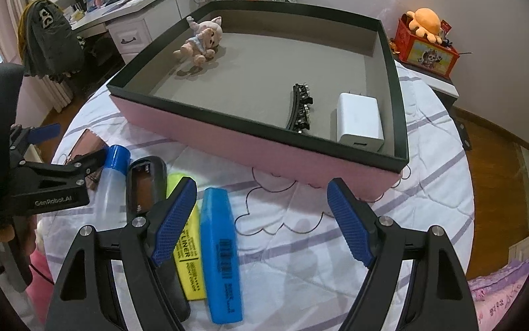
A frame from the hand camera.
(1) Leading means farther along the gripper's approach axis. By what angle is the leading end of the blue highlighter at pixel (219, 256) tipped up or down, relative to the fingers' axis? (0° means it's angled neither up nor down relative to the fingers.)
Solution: 37° up
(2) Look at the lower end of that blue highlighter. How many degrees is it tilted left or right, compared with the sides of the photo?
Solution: 7° right
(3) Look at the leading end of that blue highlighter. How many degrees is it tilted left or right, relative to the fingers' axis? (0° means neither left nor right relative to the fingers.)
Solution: 11° left
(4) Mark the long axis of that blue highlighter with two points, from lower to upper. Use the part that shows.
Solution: (229, 323) and (213, 187)
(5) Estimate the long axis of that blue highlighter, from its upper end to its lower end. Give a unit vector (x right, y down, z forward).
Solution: [0.16, 0.87, -0.46]
